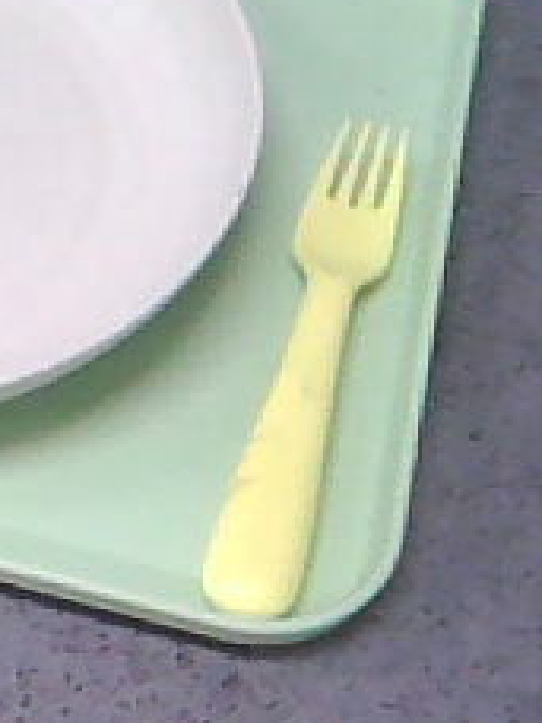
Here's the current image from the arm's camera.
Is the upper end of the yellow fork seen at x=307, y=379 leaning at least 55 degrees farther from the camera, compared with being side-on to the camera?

No.

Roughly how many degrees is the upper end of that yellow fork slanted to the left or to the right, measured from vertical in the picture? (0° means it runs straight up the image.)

16 degrees to the right.

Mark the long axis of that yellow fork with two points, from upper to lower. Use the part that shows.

x=379, y=125 and x=241, y=614

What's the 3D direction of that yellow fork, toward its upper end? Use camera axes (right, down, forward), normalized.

(0.19, -0.70, 0.69)

